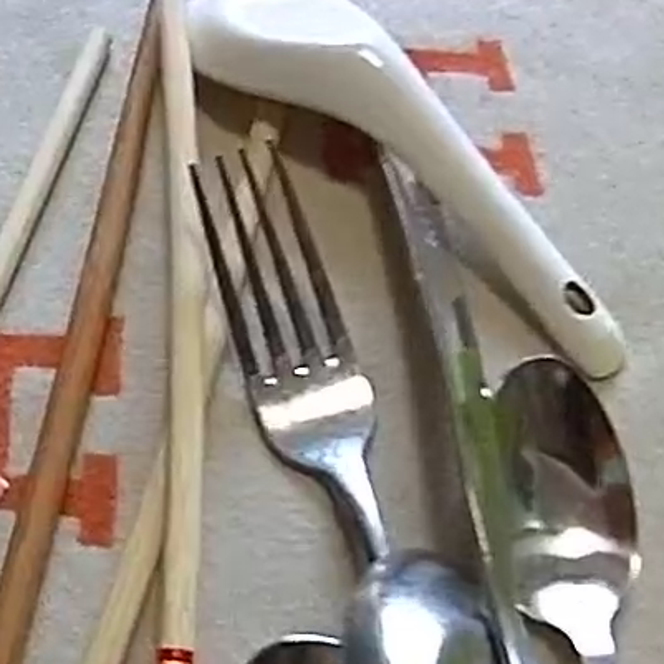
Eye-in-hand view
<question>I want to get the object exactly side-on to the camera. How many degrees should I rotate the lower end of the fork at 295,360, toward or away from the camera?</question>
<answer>Turn it 25 deg away from the camera.</answer>
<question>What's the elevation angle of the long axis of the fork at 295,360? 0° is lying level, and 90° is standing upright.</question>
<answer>3 deg.</answer>
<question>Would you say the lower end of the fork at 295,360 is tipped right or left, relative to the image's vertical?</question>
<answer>Right.</answer>
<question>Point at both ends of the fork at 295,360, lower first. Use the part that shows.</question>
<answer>374,563 and 203,163</answer>
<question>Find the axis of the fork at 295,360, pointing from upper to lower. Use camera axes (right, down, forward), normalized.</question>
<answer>x=0.39, y=0.82, z=-0.41</answer>
